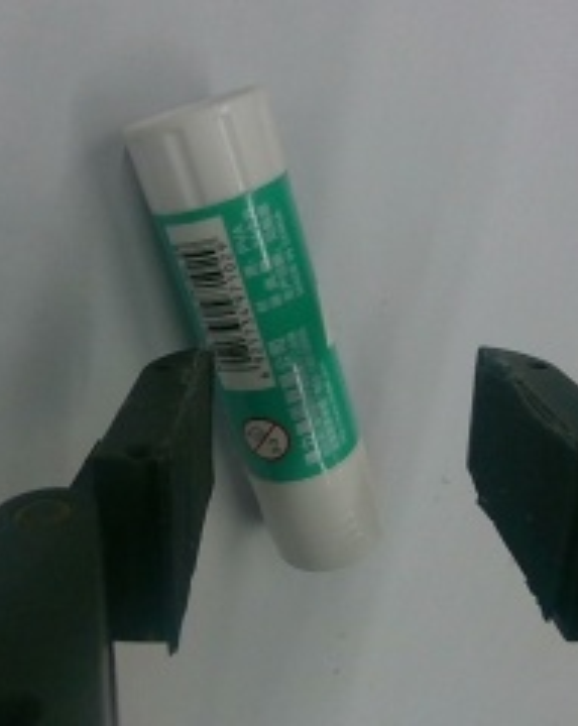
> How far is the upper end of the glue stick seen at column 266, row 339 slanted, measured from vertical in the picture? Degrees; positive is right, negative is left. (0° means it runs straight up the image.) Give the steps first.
Ends: upper column 189, row 106; lower column 341, row 566
Result: -18
